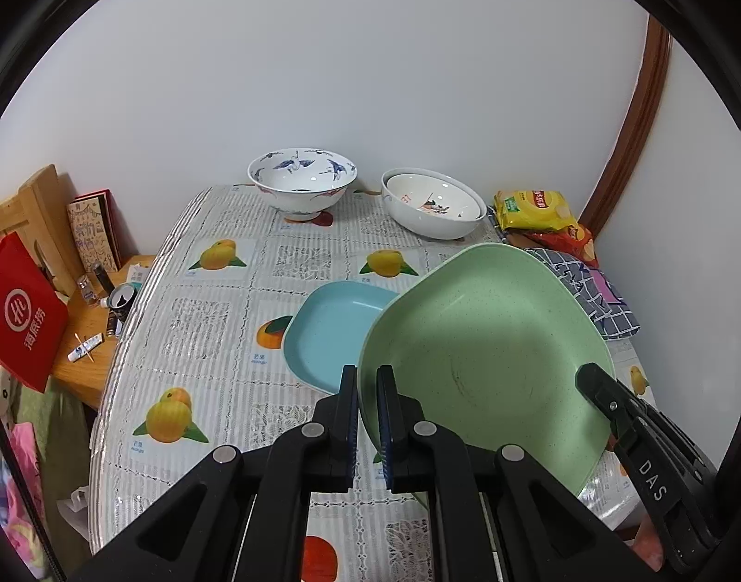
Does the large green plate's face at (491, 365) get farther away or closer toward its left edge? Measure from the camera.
closer
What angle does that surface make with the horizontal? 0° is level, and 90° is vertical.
17°
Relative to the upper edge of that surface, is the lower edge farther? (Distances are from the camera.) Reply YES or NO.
NO
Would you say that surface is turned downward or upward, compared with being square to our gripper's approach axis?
up
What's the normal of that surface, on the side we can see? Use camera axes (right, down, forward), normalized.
[0.11, -0.43, -0.90]
